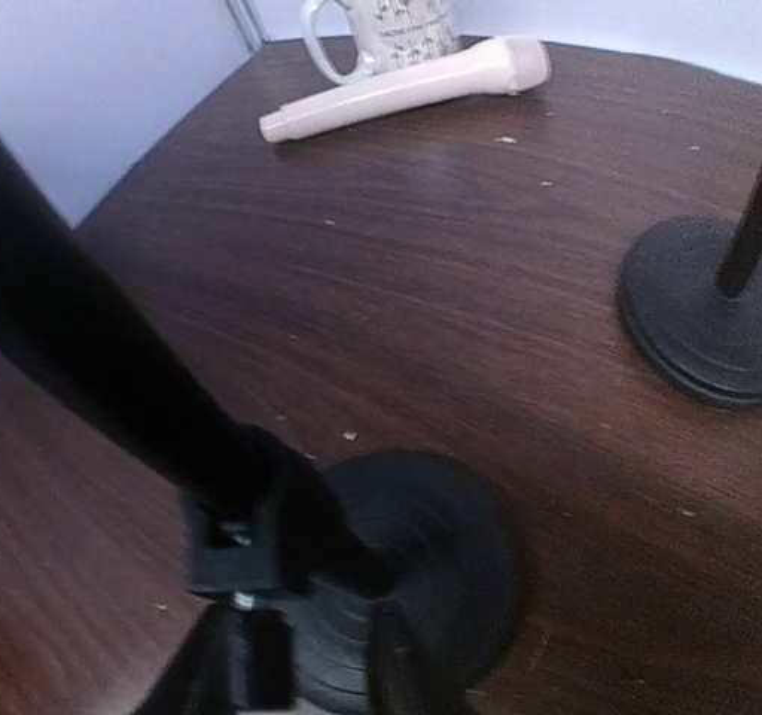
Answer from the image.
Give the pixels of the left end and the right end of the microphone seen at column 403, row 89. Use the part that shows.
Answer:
column 262, row 133 and column 548, row 56
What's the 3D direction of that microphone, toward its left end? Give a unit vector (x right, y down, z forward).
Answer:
x=-0.96, y=0.17, z=0.22
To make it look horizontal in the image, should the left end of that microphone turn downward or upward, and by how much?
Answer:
turn it upward by 15°
